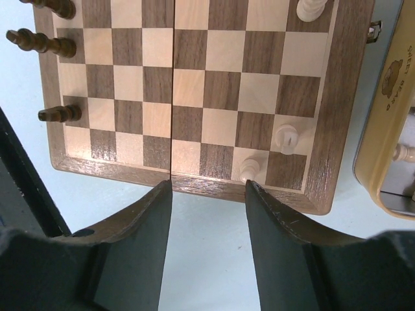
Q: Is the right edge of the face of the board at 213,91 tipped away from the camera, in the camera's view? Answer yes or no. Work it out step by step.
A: Normal (right, down, forward): x=-0.26, y=0.25, z=-0.93
Result: no
